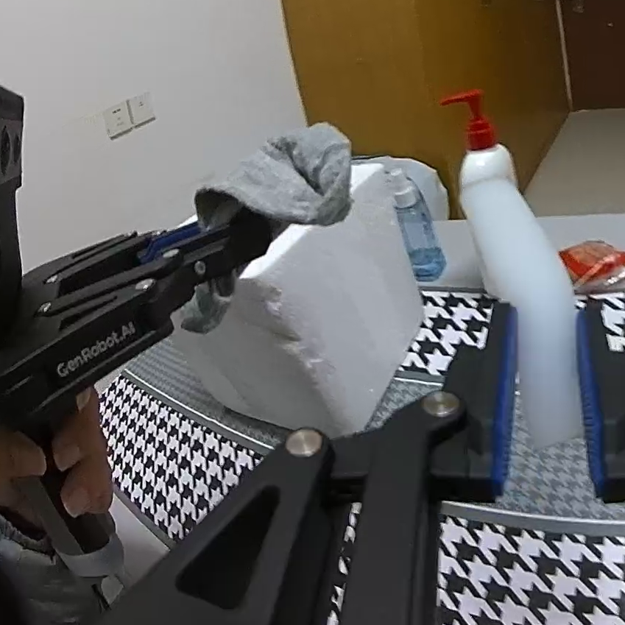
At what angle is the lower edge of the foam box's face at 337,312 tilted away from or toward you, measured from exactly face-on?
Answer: Away from me by 5°
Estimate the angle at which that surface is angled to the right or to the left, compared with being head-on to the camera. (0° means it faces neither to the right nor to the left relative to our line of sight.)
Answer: To the right by 52°
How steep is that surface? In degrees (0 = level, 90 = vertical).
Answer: 90°
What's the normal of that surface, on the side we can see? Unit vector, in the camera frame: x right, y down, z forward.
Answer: (0.76, 0.06, -0.65)
